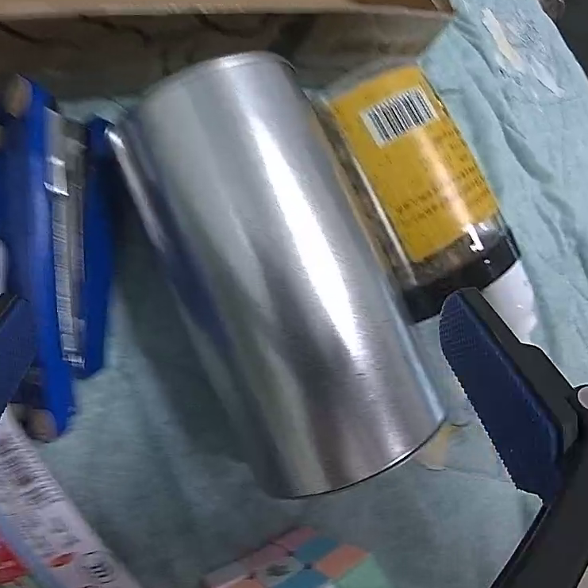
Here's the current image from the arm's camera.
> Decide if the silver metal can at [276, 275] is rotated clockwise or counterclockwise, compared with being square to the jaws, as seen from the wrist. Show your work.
Ends: upper [195, 65]; lower [357, 482]
Axis, lower to upper (right, down, forward): (-0.36, -0.93, -0.06)
Fingers: (-0.12, -0.53, 0.84)
Result: Counterclockwise.
